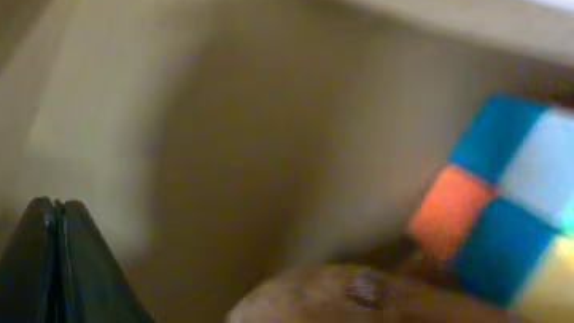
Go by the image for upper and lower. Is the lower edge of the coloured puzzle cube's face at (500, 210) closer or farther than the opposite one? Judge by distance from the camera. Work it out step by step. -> Normal (right, down, forward): (-0.91, -0.30, -0.29)
Result: closer
